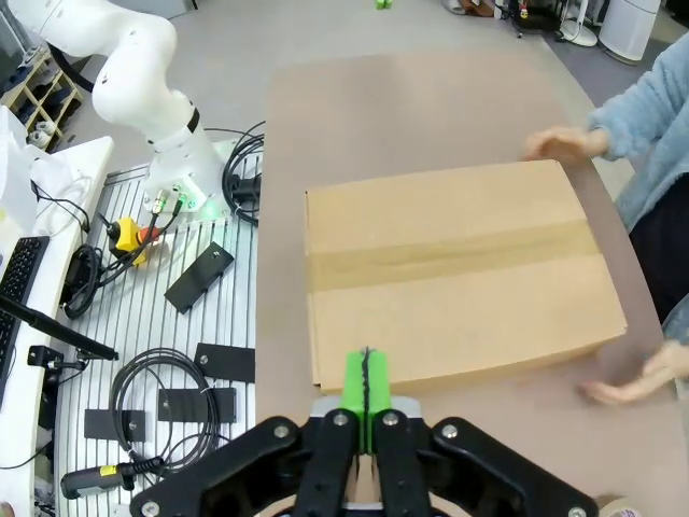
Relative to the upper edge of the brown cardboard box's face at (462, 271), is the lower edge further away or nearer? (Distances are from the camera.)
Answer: nearer
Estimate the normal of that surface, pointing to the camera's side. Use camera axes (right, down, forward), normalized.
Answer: (-0.11, -0.47, -0.87)
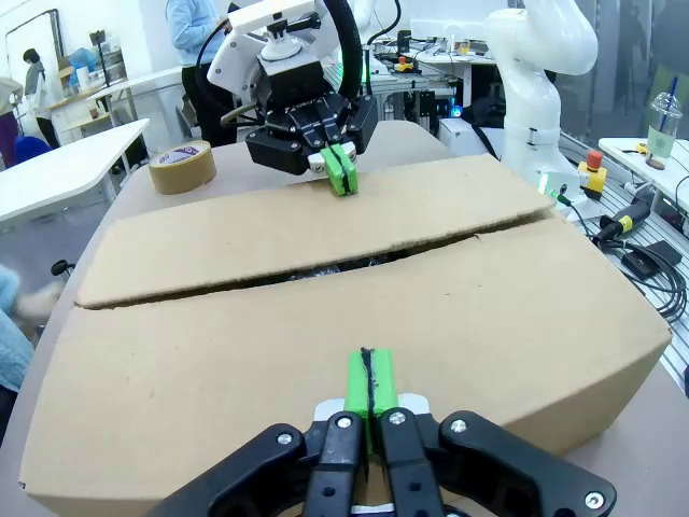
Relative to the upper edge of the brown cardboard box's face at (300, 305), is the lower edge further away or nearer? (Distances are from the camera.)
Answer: nearer
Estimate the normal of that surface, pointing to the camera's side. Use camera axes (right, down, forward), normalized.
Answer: (-0.08, -0.82, -0.57)
